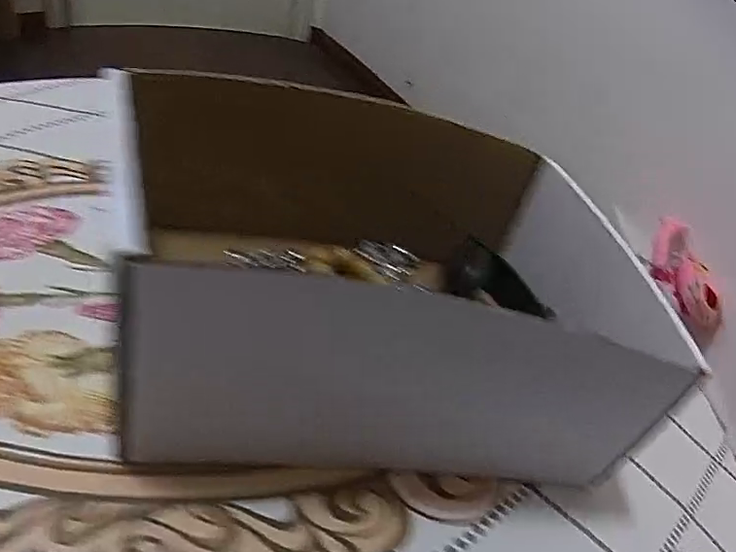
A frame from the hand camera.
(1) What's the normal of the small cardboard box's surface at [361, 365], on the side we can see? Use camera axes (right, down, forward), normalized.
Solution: x=0.26, y=0.64, z=-0.73
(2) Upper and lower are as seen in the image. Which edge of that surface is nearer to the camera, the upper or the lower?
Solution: The upper edge
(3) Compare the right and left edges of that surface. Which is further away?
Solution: The right edge
